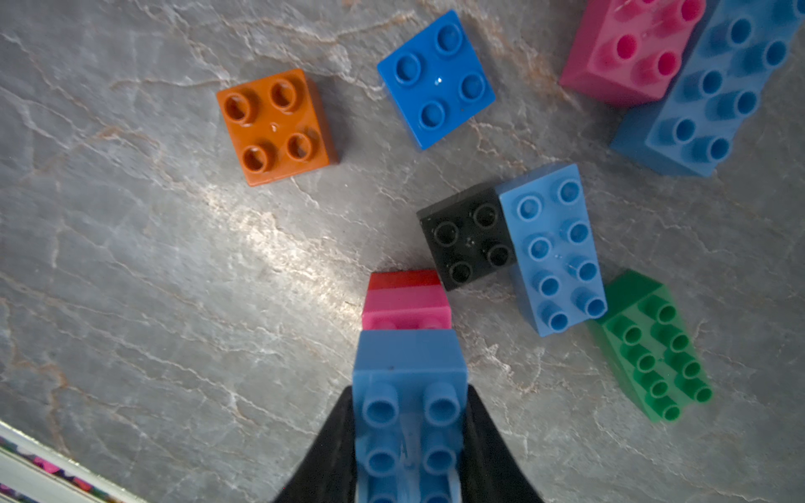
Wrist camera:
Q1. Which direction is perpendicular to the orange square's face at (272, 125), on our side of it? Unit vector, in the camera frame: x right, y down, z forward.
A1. x=0.08, y=0.25, z=-0.96

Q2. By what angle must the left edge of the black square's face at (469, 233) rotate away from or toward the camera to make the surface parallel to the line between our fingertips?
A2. turn it away from the camera by 5 degrees

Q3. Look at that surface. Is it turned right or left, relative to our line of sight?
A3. right

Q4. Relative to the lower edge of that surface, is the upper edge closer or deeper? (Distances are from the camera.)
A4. closer

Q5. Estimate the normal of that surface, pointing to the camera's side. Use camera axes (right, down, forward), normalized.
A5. x=0.07, y=0.28, z=-0.96

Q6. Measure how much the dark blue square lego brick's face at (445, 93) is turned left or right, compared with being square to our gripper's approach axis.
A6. right by 4 degrees

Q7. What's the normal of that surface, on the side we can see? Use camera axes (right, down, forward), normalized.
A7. x=0.05, y=0.25, z=-0.97

